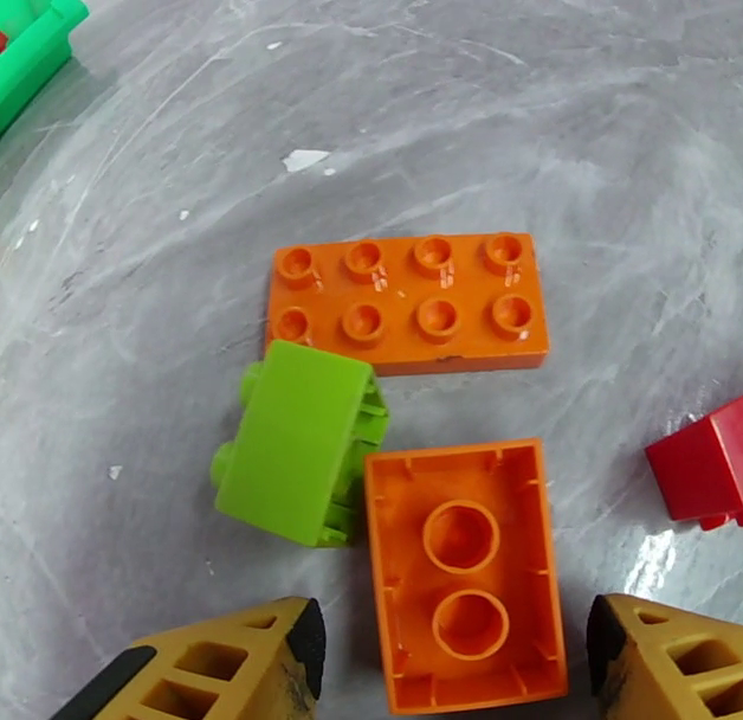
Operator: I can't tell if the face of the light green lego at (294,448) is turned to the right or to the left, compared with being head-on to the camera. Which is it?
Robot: to the left
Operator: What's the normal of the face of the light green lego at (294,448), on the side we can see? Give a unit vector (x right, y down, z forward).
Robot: x=-0.14, y=-0.32, z=-0.94
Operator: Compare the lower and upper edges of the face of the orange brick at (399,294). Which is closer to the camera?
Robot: the lower edge
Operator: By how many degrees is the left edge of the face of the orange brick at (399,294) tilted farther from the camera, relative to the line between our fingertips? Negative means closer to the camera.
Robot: -1
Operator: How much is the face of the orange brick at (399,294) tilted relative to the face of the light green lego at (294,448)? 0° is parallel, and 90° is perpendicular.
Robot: 1 degree
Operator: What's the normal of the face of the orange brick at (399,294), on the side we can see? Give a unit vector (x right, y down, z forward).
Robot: x=-0.13, y=-0.34, z=-0.93
